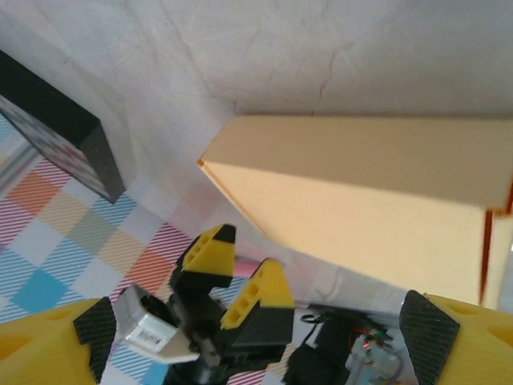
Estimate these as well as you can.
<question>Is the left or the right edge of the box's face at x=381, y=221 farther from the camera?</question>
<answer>The left edge.</answer>
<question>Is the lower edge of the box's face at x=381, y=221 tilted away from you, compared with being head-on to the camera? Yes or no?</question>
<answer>Yes.</answer>
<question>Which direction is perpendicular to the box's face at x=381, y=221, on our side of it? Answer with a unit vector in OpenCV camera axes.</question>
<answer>(-0.51, 0.77, -0.37)</answer>
